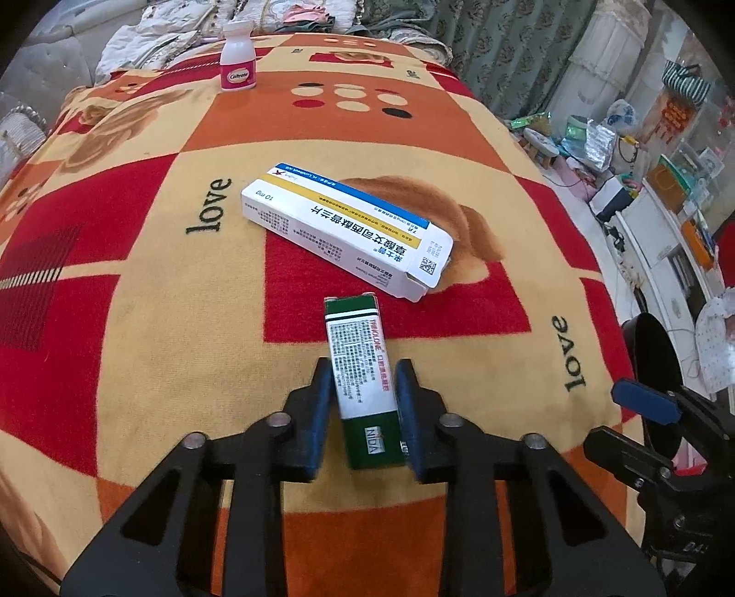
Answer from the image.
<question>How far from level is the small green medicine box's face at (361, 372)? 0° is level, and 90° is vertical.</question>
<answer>9°</answer>
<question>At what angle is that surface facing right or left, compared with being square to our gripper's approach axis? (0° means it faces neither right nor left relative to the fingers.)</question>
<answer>0°</answer>
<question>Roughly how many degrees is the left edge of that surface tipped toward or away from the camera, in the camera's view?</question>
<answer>0°</answer>
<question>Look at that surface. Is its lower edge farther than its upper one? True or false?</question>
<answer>false</answer>
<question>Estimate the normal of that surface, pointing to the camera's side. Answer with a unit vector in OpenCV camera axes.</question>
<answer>(0.02, -0.43, -0.90)</answer>
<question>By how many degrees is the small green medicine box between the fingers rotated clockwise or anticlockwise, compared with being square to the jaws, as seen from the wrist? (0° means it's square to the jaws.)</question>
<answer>anticlockwise by 15°</answer>
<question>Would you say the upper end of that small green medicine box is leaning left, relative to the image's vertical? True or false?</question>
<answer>true</answer>
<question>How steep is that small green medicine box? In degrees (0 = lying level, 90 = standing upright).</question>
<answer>2°</answer>
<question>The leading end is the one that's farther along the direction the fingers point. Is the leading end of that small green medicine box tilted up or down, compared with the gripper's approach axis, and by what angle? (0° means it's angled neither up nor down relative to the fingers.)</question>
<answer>up by 50°</answer>
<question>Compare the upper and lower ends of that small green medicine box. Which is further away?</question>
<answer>the upper end</answer>
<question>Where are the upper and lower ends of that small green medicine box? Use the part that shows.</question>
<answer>(345, 294) and (382, 469)</answer>
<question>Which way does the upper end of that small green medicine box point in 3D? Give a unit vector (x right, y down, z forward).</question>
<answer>(-0.21, -0.89, 0.41)</answer>
